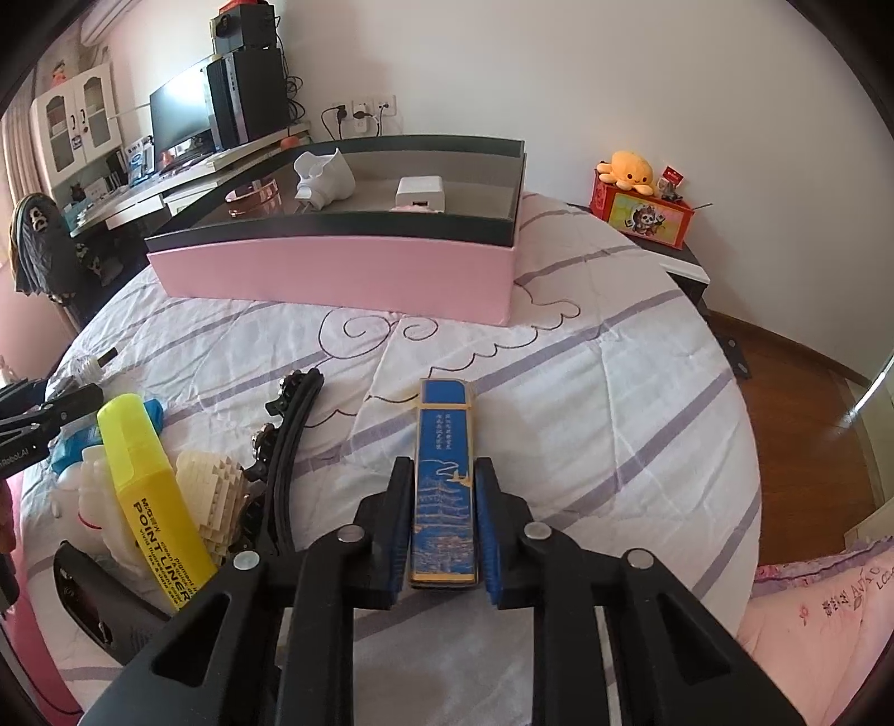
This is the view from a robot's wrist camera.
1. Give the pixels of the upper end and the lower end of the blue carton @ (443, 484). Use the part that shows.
(443, 379) and (443, 589)
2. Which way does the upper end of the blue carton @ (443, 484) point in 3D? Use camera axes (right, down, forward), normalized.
[-0.01, -0.62, 0.78]
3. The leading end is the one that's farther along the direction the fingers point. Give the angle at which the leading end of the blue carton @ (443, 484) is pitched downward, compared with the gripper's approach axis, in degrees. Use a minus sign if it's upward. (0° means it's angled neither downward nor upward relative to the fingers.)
-27
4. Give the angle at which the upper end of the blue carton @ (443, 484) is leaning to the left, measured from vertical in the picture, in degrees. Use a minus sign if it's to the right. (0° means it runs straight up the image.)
0
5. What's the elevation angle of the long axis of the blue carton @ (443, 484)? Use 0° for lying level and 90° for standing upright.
8 degrees
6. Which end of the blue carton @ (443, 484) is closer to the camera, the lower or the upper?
the lower end
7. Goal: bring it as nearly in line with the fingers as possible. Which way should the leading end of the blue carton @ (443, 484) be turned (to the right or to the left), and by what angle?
0 degrees
